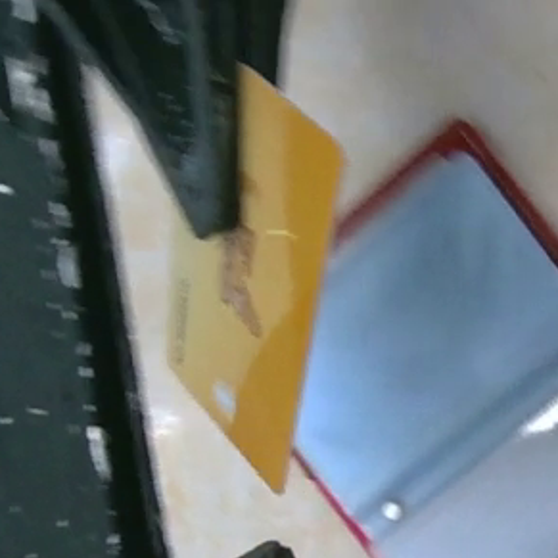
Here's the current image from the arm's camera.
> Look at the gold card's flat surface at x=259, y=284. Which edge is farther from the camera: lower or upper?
Lower
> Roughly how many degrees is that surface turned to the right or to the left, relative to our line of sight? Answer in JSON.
{"direction": "left", "degrees": 60}
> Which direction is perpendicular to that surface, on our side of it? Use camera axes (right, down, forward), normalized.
x=-0.84, y=0.16, z=-0.52
